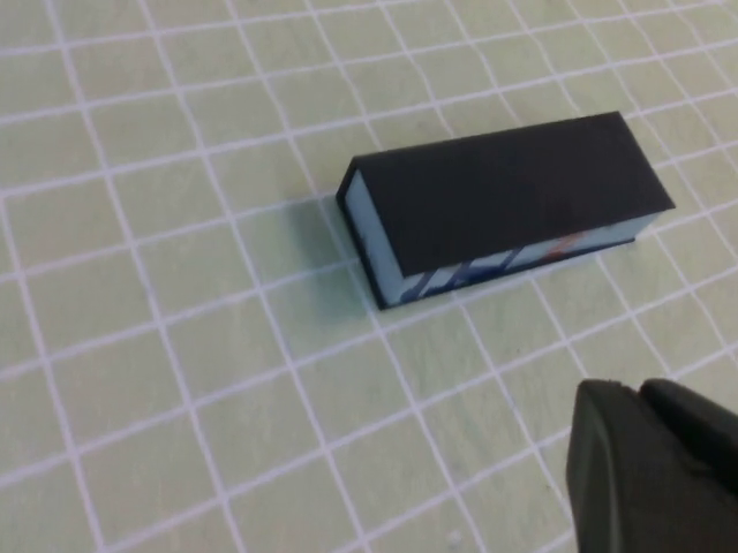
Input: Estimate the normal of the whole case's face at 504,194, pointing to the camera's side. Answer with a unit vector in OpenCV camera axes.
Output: x=0.26, y=-0.44, z=-0.86
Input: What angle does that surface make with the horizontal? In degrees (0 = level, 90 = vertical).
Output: 4 degrees
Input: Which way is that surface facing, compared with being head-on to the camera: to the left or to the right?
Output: right
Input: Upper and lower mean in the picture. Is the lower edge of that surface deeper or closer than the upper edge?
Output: closer
